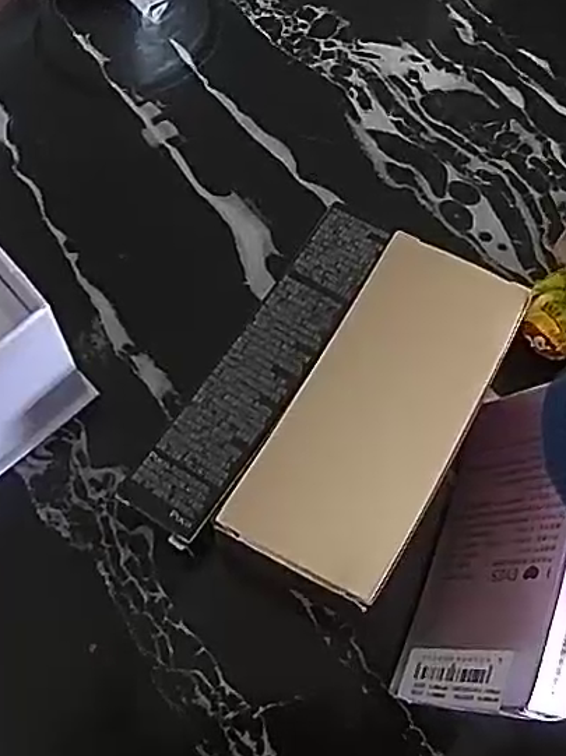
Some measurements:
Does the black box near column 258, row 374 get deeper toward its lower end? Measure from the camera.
nope
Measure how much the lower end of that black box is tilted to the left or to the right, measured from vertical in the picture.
33 degrees to the left
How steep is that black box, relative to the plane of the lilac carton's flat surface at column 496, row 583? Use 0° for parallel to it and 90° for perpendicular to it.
8 degrees
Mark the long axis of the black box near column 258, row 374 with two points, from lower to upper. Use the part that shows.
column 152, row 531 and column 359, row 214
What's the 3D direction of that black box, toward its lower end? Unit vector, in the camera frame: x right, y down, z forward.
[-0.50, 0.80, -0.35]
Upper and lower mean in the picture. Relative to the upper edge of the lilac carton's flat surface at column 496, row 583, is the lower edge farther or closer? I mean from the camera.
closer
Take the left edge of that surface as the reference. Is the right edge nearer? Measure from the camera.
yep
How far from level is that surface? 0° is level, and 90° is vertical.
55 degrees
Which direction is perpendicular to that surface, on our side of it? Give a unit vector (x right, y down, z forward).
[-0.75, -0.49, -0.44]
